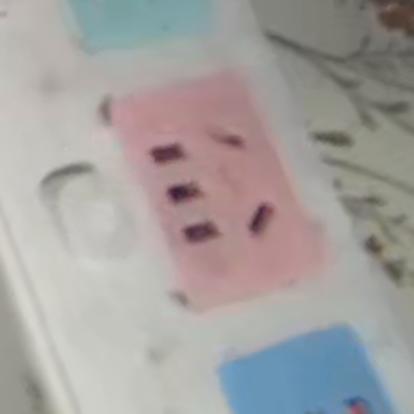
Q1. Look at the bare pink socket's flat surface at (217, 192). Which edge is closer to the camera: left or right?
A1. the left edge

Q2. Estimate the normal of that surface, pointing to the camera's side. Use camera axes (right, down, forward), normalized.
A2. x=0.80, y=-0.10, z=-0.59

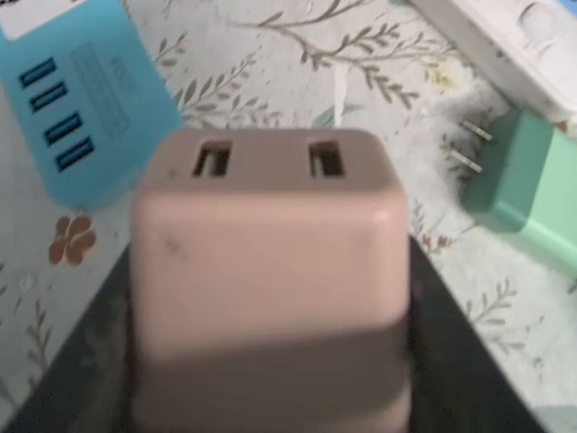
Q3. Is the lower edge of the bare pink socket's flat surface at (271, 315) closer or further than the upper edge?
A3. further

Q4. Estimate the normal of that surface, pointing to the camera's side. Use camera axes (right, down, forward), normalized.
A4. x=0.01, y=0.47, z=-0.88

